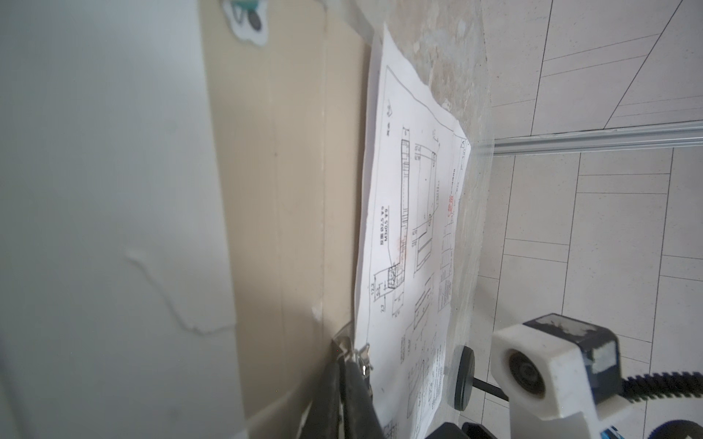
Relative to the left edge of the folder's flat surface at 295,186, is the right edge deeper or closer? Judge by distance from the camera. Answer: deeper
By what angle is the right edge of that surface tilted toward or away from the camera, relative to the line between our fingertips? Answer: 52° away from the camera
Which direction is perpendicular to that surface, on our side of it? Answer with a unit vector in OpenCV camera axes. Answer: (0.82, 0.10, -0.56)
